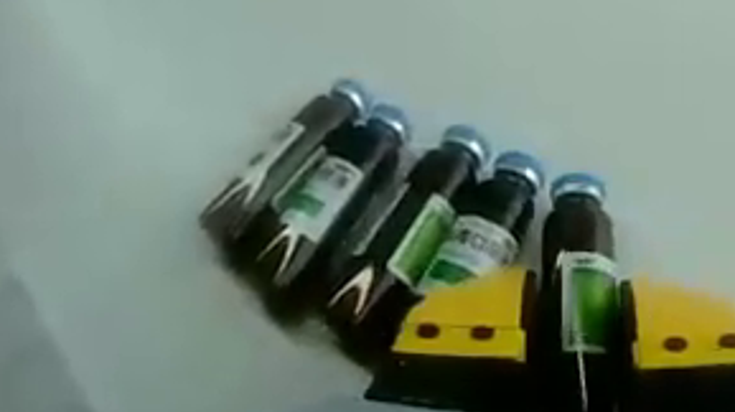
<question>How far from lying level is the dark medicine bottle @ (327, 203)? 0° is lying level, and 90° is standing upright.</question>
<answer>2 degrees</answer>
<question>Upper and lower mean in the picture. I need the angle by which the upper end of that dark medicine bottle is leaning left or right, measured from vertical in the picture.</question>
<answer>36 degrees right</answer>
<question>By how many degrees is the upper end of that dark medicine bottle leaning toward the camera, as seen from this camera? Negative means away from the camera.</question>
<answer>-19</answer>
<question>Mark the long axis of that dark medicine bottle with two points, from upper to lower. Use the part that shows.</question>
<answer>(399, 109) and (260, 297)</answer>
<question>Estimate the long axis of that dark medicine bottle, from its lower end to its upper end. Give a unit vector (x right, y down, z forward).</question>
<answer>x=0.55, y=-0.76, z=0.35</answer>
